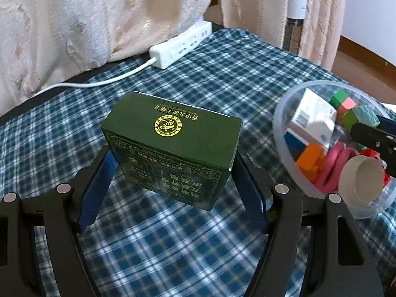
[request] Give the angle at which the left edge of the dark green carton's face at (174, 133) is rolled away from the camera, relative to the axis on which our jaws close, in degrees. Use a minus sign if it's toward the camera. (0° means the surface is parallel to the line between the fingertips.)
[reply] 4
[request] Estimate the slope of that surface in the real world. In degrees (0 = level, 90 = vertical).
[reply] 9 degrees
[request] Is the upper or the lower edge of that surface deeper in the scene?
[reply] upper
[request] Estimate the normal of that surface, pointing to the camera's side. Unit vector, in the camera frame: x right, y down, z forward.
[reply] [0.05, -0.47, -0.88]
